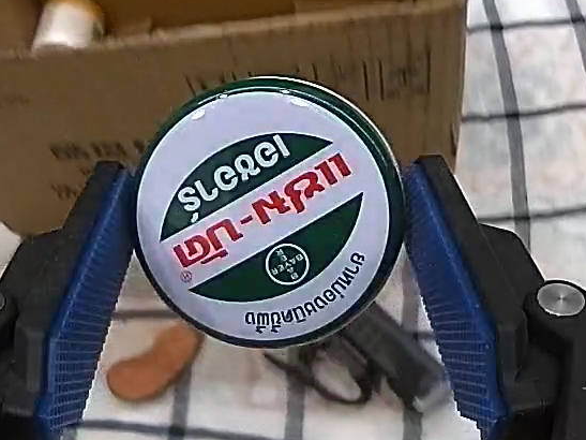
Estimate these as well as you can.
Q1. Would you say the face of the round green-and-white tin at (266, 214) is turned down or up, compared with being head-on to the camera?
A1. Down

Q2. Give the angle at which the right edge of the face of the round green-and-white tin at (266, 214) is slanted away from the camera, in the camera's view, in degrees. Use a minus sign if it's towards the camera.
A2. -7

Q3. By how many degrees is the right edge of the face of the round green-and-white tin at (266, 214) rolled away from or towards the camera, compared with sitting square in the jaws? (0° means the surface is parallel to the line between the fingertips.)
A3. Towards by 7 deg

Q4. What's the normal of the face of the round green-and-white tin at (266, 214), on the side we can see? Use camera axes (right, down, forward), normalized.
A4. [-0.07, 0.17, -0.98]

